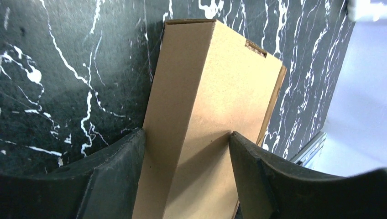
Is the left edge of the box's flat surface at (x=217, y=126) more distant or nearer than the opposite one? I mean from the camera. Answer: Nearer.
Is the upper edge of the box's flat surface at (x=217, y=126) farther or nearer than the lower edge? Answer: Nearer.
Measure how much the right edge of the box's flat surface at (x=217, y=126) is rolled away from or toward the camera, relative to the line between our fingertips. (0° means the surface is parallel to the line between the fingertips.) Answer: 40° away from the camera.
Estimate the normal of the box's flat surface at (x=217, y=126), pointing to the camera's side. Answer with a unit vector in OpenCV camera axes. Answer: [0.65, 0.30, -0.69]
